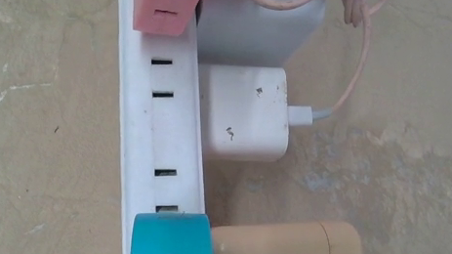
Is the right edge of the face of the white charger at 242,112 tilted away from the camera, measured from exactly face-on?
yes
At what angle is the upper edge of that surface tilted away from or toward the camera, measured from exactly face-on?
away by 19 degrees
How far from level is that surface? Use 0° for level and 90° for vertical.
6 degrees
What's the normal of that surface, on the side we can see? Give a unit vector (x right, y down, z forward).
(0.31, -0.27, -0.91)
